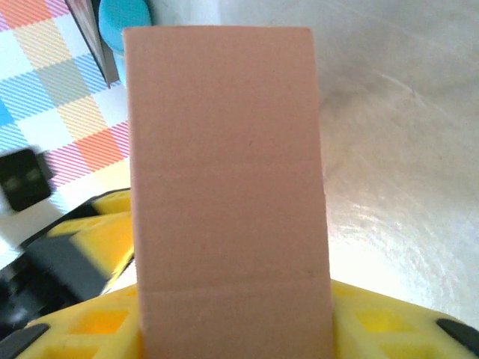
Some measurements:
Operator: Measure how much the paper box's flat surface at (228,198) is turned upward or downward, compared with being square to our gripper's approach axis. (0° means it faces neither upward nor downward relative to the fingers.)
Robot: 27 deg up
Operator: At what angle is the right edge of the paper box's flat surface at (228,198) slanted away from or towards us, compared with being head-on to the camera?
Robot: 3 deg away
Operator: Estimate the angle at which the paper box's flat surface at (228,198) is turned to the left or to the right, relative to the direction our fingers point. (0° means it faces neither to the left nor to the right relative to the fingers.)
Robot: 6 deg right
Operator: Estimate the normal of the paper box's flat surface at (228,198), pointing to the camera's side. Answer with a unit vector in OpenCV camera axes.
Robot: [0.09, -0.02, -1.00]
